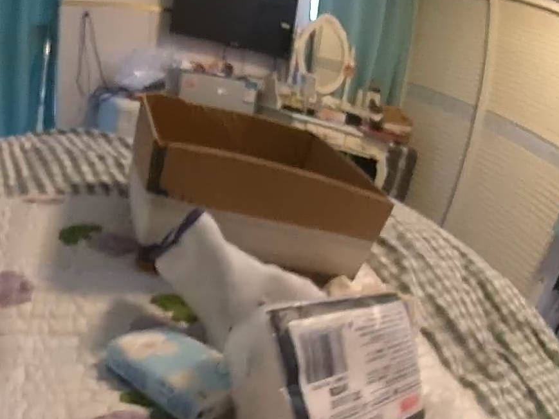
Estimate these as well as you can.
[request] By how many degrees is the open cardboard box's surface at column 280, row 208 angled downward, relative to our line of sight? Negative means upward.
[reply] 28
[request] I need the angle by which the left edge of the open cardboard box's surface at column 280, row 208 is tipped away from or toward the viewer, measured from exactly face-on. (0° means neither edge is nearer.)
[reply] toward by 24 deg
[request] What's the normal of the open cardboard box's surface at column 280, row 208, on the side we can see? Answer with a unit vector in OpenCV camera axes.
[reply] (0.37, 0.44, -0.82)
